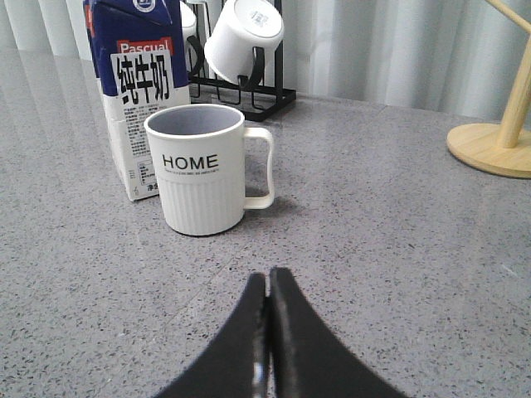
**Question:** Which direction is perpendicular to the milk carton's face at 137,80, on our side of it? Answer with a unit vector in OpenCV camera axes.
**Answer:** (0.53, 0.49, -0.69)

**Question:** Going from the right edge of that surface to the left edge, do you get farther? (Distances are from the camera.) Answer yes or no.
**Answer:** no

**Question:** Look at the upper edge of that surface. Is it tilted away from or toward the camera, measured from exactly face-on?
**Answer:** toward

